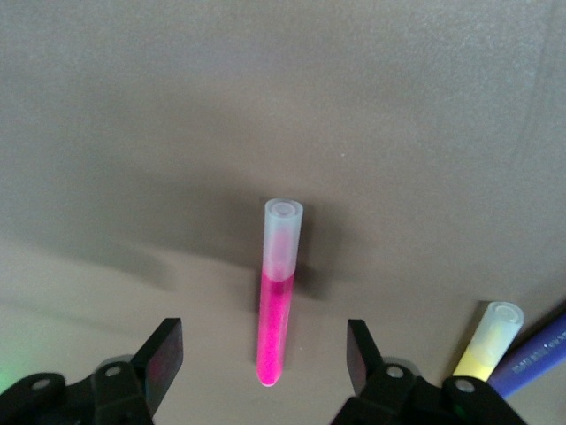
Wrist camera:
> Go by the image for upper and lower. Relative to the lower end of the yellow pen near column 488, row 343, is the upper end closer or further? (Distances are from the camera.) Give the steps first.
Ends: upper column 511, row 302; lower column 466, row 383
Axis, lower to upper (right, down, forward): (0.03, -0.85, -0.53)
Result: Closer
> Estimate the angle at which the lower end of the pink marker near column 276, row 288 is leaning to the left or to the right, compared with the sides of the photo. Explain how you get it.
Ends: lower column 267, row 386; upper column 284, row 199
Result: To the left by 5°
